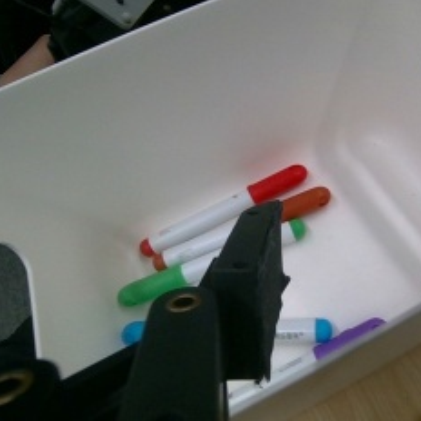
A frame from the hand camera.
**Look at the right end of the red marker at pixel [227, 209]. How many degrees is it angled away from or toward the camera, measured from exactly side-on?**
6° toward the camera

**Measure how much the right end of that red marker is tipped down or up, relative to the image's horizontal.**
26° up

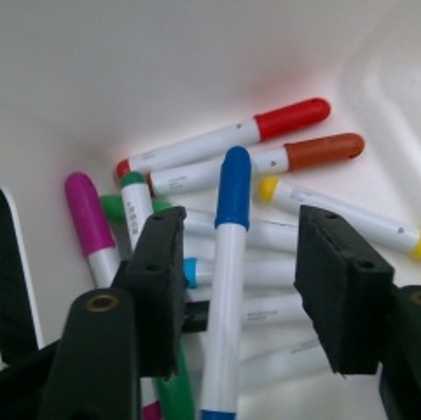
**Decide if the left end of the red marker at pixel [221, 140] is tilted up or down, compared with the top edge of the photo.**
down

